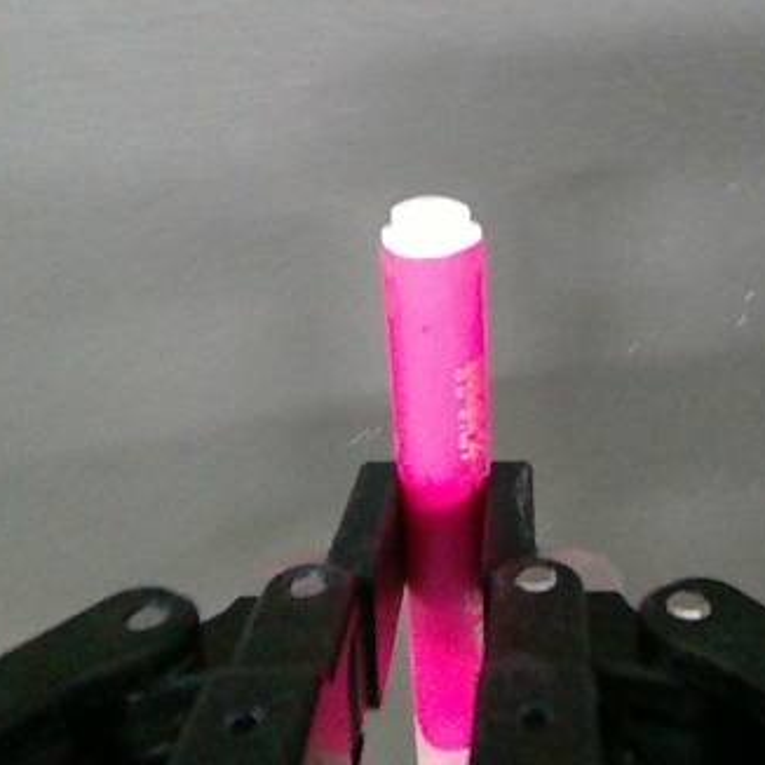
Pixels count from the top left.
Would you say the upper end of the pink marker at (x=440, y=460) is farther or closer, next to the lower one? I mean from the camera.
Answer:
Closer
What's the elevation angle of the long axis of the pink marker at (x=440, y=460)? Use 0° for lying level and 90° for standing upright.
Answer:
0°
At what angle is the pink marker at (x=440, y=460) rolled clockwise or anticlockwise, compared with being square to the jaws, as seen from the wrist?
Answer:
0°
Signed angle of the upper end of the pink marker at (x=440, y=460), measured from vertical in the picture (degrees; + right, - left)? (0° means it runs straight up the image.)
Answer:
-2
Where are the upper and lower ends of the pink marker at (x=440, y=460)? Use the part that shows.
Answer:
(x=430, y=197) and (x=451, y=764)
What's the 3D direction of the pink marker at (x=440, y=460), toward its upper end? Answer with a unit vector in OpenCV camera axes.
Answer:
(-0.06, -0.89, -0.45)
